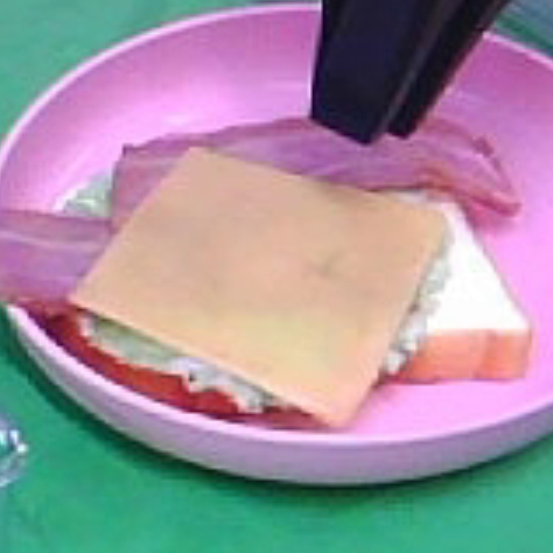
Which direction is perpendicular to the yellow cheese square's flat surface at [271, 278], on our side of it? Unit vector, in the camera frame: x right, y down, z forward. x=0.13, y=-0.61, z=-0.78
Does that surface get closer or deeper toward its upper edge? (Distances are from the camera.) Deeper
